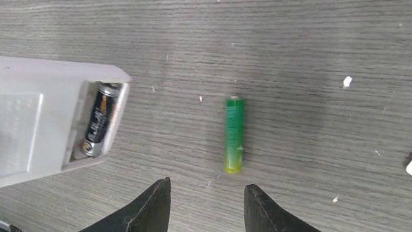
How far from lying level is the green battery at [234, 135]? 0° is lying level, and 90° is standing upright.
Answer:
0°
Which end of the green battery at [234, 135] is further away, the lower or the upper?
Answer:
Lower
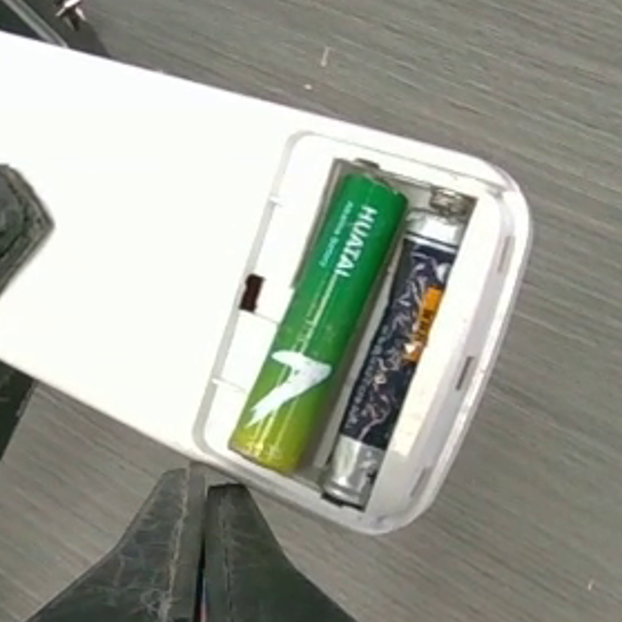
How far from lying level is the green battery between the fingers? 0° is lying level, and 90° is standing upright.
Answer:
14°
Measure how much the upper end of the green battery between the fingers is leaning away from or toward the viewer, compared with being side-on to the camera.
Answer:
Toward by 3°
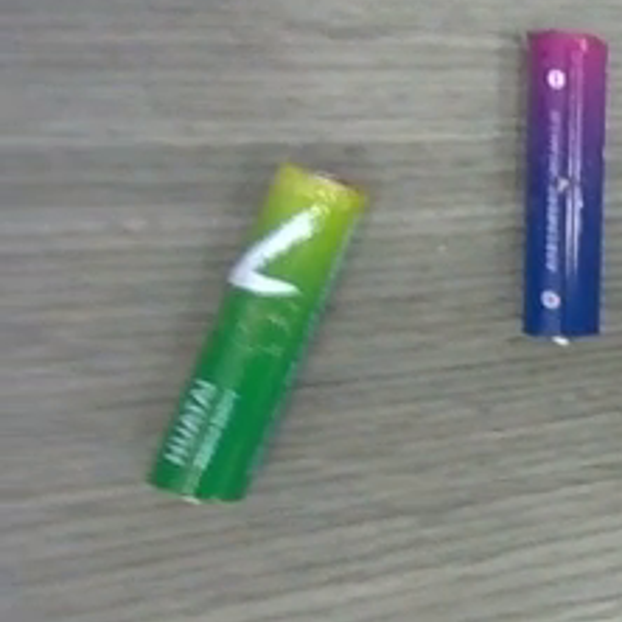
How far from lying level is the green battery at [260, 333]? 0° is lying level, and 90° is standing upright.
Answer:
1°
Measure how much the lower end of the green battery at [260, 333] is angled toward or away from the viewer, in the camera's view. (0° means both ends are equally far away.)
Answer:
Away by 5°
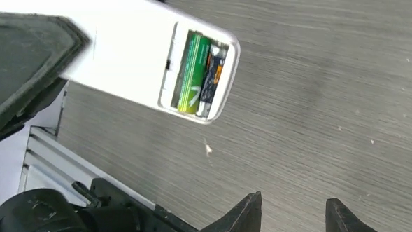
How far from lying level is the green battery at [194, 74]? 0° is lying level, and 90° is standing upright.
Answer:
12°
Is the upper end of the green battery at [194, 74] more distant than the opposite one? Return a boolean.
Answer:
False
